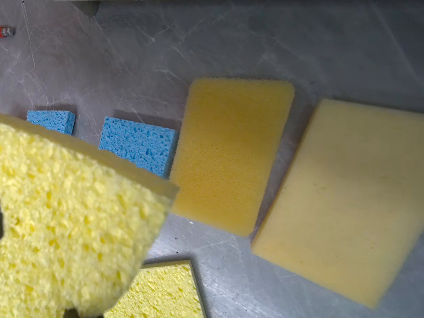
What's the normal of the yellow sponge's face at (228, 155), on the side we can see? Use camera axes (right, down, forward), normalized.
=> x=-0.06, y=-0.02, z=-1.00
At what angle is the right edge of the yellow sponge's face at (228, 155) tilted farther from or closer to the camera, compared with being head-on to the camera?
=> 0 deg
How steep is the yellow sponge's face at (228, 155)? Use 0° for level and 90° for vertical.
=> 1 deg
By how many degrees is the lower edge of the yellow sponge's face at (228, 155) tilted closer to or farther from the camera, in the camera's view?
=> 2 deg closer
